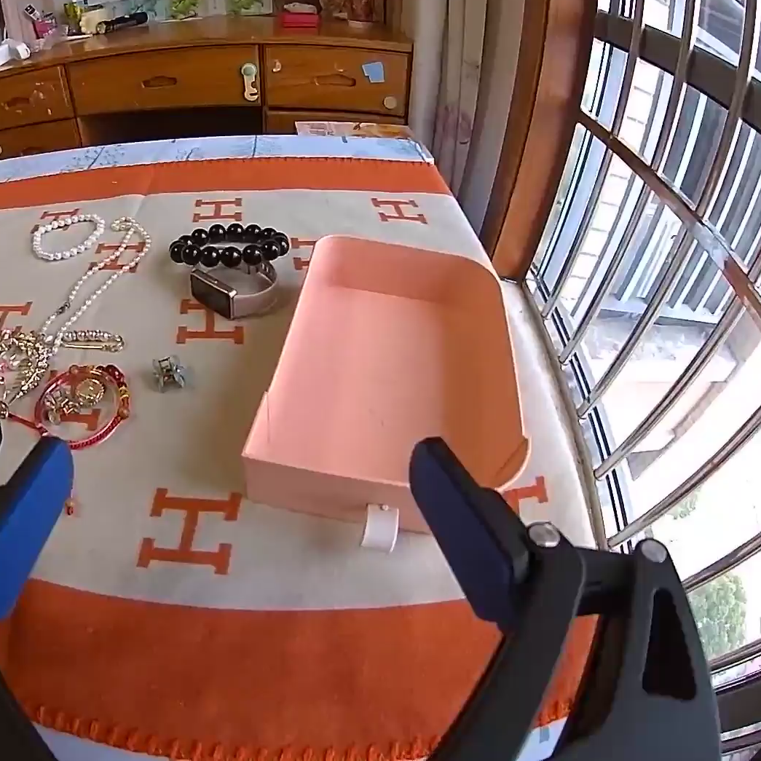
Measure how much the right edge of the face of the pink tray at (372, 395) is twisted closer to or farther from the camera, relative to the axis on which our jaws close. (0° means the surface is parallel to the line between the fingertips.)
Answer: 4° closer
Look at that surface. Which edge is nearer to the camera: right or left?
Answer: Left
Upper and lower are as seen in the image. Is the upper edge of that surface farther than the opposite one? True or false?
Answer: True
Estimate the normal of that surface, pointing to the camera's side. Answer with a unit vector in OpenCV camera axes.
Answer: x=0.17, y=-0.61, z=-0.77
